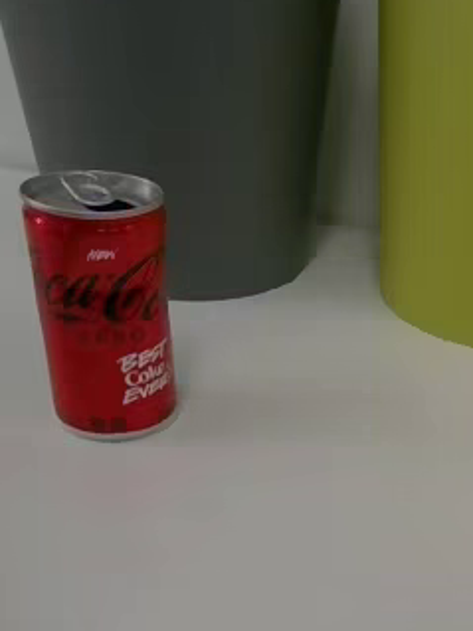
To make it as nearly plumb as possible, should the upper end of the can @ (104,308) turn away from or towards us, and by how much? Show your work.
Ends: upper (93,170); lower (114,439)
Axis, lower to upper (right, down, forward): x=0.04, y=-0.91, z=-0.42
Up: x=0.01, y=-0.90, z=-0.43
Result: turn it 1 degree towards us

